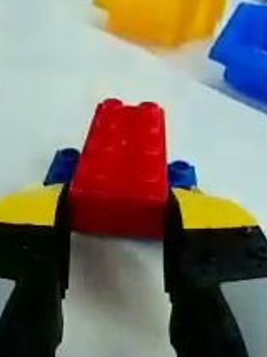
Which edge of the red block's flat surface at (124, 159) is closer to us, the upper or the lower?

lower

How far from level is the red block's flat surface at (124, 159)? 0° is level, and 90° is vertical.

13°

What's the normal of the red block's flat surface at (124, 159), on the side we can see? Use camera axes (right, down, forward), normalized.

x=-0.02, y=-0.73, z=-0.68

